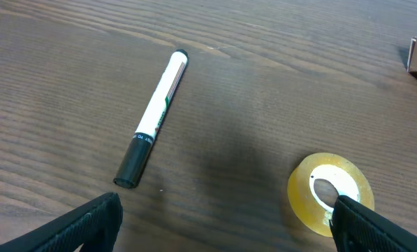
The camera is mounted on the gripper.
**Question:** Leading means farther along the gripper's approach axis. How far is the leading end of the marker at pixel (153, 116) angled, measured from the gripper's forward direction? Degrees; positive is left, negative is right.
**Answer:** -12

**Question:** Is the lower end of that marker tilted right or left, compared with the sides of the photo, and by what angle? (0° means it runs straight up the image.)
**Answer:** left by 24 degrees

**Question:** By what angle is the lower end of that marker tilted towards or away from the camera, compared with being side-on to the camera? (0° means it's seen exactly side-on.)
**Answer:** towards the camera by 33 degrees

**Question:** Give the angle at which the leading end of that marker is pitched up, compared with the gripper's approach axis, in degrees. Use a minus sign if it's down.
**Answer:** 31

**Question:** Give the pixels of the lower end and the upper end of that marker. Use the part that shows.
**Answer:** (122, 186) and (183, 50)

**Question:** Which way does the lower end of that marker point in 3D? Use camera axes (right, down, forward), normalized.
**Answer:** x=-0.22, y=0.82, z=-0.53

